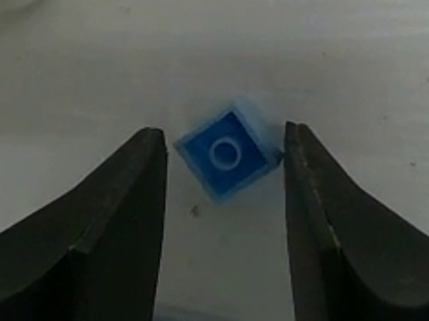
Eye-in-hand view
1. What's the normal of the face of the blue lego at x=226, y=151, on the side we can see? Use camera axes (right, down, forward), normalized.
[-0.23, 0.23, -0.95]
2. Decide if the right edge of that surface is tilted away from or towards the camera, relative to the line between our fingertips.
Towards.
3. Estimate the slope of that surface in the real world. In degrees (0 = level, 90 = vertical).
2 degrees.
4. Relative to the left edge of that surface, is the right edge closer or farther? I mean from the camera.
Closer.
